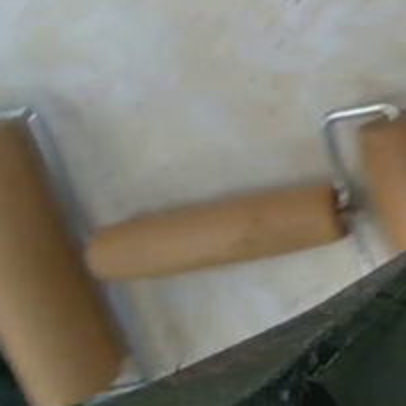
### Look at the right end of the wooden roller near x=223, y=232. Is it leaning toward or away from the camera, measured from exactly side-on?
toward

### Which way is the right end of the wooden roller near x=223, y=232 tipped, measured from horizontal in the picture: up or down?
up

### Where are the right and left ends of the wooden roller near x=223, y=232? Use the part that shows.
x=344, y=210 and x=86, y=256

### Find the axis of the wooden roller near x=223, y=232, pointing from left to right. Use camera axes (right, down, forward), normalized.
(0.85, -0.16, -0.51)

